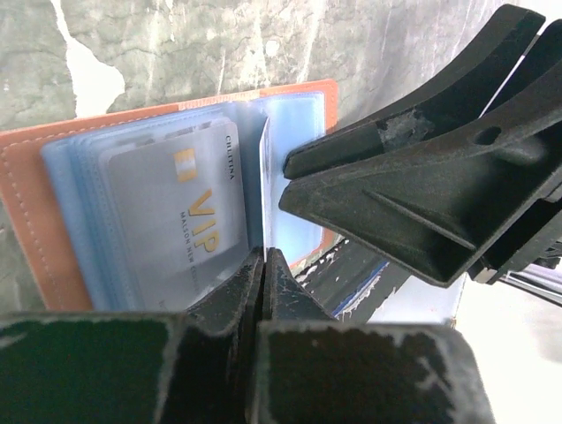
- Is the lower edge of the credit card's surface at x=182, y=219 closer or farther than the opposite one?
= farther
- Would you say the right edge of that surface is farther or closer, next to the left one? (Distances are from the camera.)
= farther
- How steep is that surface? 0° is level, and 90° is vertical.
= 1°
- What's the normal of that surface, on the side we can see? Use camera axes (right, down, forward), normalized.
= [0.74, 0.26, -0.62]
